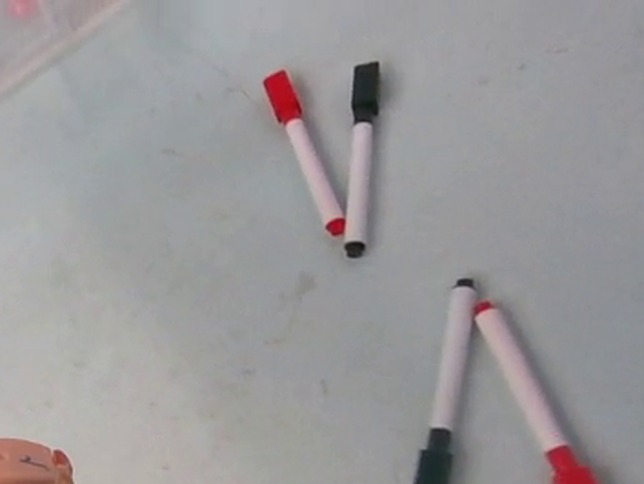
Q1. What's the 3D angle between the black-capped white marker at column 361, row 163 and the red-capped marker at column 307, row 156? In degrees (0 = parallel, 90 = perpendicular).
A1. 22°.

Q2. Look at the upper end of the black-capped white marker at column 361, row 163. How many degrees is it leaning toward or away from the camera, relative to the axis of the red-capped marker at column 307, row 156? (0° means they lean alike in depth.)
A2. Toward the camera by 1°.

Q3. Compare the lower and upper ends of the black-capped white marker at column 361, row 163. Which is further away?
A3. The upper end.

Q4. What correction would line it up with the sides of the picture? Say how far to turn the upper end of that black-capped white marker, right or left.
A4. Turn it left by 4°.

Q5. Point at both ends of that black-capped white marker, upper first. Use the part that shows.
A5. column 367, row 62 and column 355, row 257

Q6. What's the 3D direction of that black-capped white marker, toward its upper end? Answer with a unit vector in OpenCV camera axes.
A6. (0.03, -0.89, 0.46)

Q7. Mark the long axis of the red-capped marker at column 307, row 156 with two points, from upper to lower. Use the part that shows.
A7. column 273, row 74 and column 340, row 235

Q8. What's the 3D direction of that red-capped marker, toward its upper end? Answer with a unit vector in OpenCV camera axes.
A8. (-0.34, -0.80, 0.49)

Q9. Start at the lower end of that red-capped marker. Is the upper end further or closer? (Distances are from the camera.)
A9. Further.

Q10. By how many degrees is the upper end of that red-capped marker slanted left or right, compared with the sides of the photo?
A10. Left by 23°.

